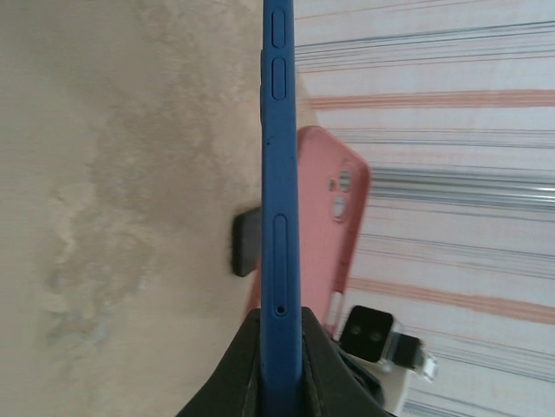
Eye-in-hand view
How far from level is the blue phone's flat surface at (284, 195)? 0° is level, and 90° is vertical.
68 degrees.
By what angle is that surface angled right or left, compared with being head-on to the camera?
4 degrees right.
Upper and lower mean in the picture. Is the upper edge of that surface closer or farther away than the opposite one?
Farther away.
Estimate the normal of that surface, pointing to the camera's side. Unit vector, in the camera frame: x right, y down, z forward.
[0.05, -0.23, -0.97]
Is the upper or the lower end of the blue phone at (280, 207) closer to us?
Lower.
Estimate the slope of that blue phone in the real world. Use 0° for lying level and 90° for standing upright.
10 degrees.
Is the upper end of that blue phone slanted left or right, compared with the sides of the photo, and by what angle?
0 degrees.
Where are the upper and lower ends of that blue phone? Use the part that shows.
(280, 0) and (280, 416)
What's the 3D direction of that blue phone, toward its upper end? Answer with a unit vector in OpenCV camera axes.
[0.00, -0.97, 0.24]
